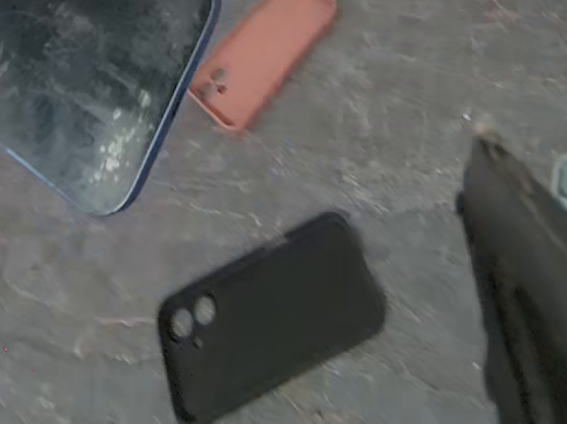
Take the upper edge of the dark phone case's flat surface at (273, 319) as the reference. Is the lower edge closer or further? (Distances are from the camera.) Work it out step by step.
Normal (right, down, forward): x=-0.33, y=-0.42, z=-0.85
Result: Closer.
